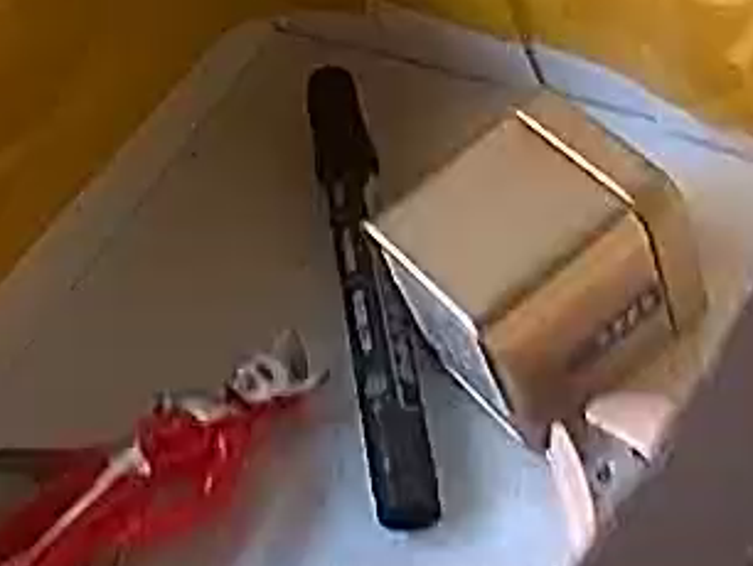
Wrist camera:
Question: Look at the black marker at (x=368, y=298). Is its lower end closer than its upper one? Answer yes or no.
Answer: yes

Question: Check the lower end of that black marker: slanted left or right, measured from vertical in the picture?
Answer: right

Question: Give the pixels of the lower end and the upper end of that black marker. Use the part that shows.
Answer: (x=413, y=530) and (x=321, y=67)

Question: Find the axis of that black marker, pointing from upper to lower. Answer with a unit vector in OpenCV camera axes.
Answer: [0.15, 0.75, -0.65]

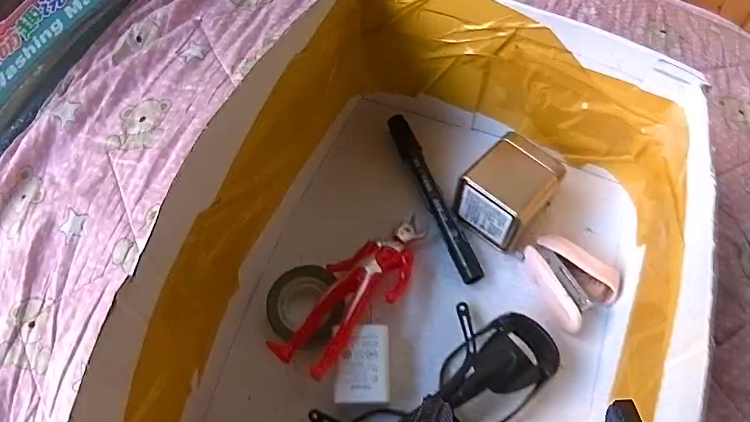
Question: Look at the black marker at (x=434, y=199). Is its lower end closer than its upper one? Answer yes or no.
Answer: yes

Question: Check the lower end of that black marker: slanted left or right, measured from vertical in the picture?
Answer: right

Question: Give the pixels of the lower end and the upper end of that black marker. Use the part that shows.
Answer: (x=476, y=282) and (x=393, y=115)

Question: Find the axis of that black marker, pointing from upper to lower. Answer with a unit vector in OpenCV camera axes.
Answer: [0.35, 0.79, -0.50]

